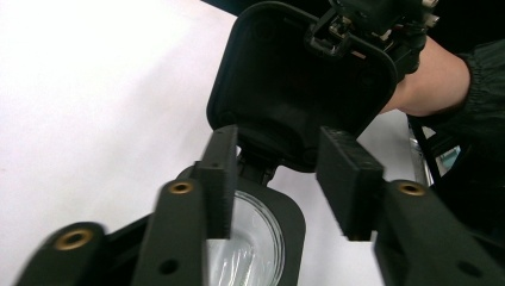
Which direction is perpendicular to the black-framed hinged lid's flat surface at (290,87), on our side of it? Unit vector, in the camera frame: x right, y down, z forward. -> [-0.21, 0.56, -0.80]
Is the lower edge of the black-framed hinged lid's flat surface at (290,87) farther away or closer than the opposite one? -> Farther away
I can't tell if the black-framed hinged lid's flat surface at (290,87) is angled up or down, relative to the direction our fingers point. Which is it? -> Down
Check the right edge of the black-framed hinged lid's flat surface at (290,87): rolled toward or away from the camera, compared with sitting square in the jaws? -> Toward
